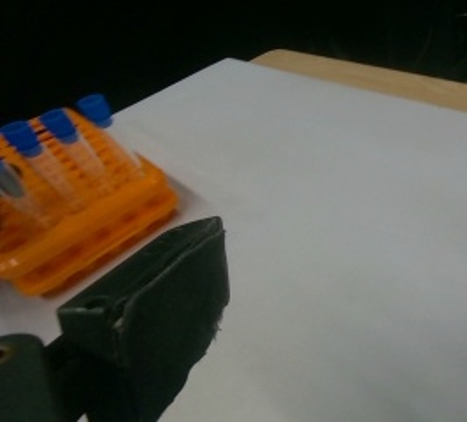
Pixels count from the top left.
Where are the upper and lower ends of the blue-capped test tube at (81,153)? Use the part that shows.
(49,111) and (110,192)
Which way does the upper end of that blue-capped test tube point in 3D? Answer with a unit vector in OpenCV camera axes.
[-0.21, -0.60, -0.77]
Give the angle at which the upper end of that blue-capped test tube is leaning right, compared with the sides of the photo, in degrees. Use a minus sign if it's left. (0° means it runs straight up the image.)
-37
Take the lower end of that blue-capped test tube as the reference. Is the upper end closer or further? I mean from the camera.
closer
